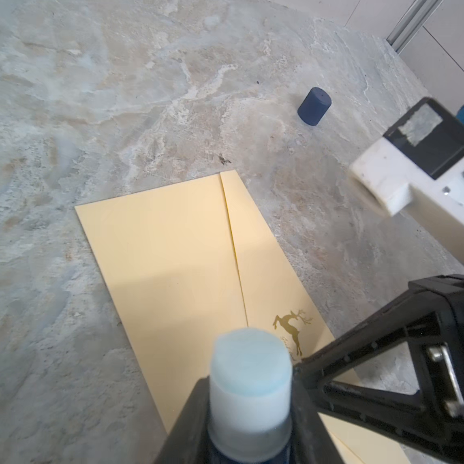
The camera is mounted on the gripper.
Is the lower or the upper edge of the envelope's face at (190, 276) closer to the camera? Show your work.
Normal (right, down, forward): x=0.36, y=-0.49, z=-0.79
Result: Lower

